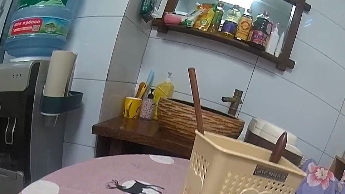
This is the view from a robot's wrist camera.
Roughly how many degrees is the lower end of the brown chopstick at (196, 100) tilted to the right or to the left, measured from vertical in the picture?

right by 9°

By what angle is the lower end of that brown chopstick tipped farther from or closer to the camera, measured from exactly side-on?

closer by 6°

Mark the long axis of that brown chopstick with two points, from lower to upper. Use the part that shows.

(201, 133) and (191, 67)

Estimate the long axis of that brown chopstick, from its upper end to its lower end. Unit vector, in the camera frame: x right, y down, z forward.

x=0.15, y=0.98, z=-0.13

